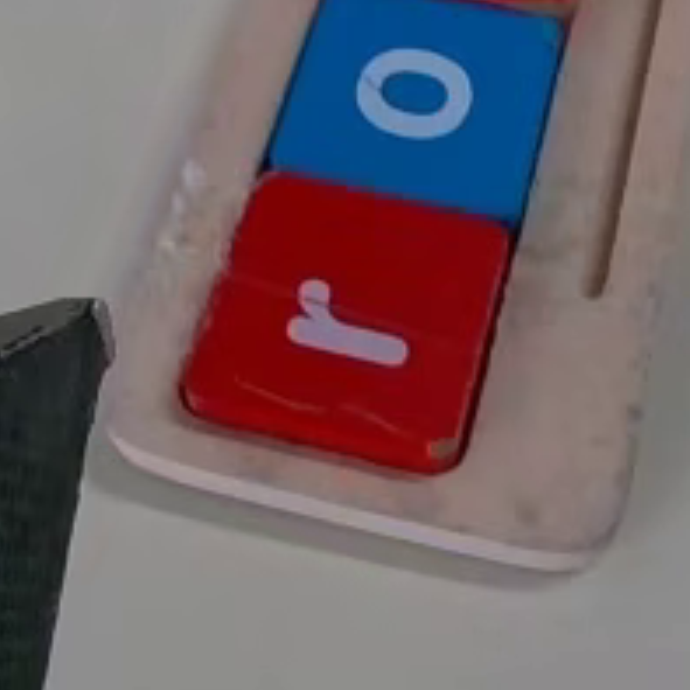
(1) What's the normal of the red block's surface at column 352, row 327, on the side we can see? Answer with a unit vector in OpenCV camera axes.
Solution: [0.01, -0.42, -0.91]
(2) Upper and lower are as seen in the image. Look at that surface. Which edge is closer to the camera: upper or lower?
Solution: The lower edge
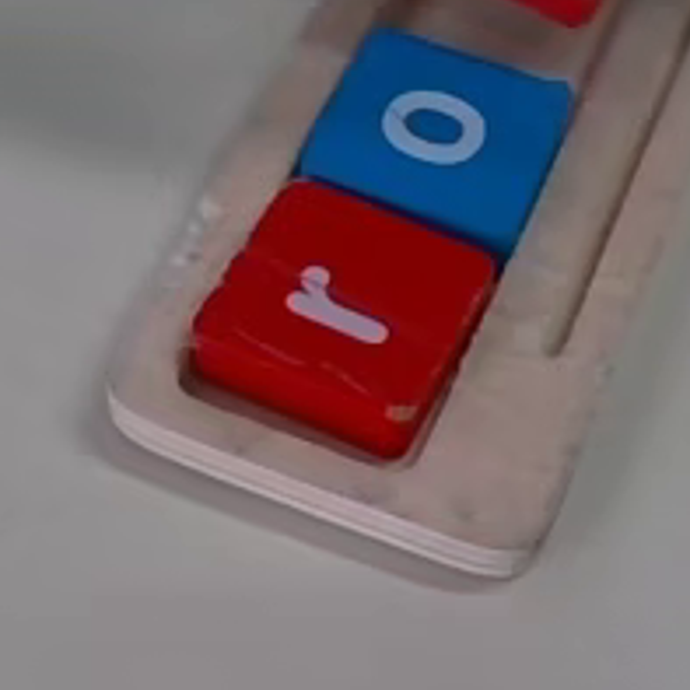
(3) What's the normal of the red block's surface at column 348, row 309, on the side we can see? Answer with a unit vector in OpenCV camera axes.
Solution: [0.12, -0.62, -0.78]
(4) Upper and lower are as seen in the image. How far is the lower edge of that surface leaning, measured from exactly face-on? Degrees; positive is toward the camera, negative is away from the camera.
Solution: 40
